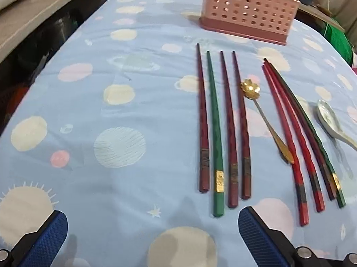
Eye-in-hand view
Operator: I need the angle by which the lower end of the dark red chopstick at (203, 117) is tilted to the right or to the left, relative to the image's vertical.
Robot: to the right by 3 degrees
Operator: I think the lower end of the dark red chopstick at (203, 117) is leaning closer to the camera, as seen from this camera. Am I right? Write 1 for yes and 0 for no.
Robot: 1
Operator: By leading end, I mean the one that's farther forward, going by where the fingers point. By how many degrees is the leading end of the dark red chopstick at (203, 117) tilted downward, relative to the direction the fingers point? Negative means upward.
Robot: -42
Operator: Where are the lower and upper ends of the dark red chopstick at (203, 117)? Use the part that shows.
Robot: (204, 192) and (197, 43)
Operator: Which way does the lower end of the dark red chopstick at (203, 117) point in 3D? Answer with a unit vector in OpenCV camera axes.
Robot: [-0.05, 0.79, -0.61]
